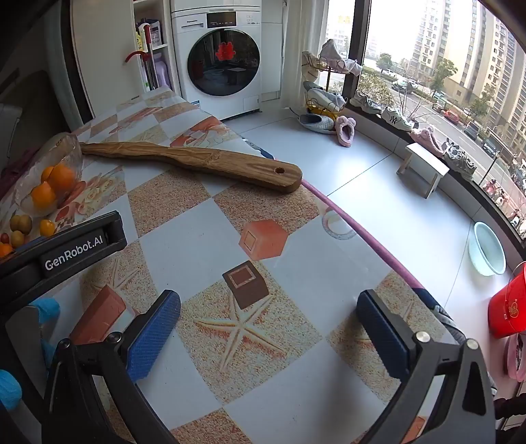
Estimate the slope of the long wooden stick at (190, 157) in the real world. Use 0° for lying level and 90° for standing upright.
1°
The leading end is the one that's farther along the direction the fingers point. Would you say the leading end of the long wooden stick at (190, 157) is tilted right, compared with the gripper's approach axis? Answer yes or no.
No
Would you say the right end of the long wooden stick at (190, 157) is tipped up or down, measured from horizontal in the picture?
Down
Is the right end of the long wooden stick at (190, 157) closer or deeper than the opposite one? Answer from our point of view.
Closer
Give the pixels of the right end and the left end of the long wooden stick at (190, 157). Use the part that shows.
(301, 180) and (79, 147)
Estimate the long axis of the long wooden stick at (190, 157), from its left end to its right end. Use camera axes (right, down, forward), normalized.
x=0.93, y=0.28, z=-0.23
